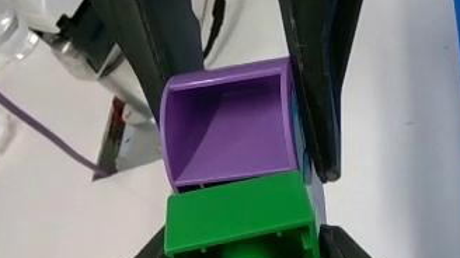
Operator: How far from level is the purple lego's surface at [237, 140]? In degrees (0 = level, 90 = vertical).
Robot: 19 degrees.
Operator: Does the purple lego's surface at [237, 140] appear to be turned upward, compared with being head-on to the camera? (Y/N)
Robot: Y
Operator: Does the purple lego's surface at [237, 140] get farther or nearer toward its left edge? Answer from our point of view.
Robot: Farther.
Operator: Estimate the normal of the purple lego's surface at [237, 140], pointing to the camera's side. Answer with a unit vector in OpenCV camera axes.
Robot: (-0.29, -0.62, -0.73)
